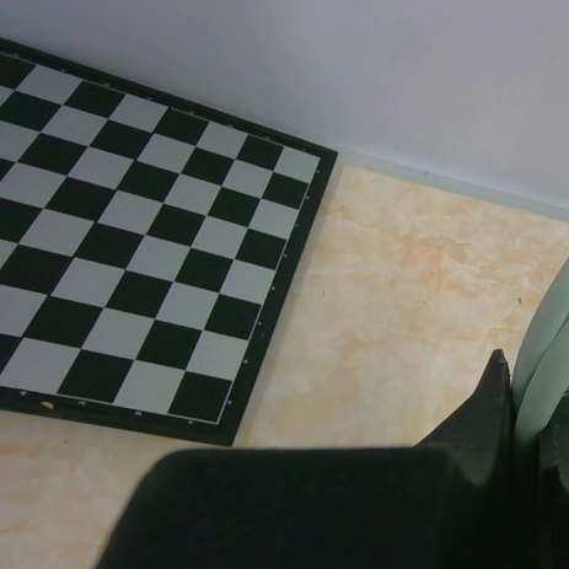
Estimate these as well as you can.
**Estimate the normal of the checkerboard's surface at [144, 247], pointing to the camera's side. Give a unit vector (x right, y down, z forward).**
(0.03, -0.46, -0.89)

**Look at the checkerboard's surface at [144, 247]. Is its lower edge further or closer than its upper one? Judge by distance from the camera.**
closer

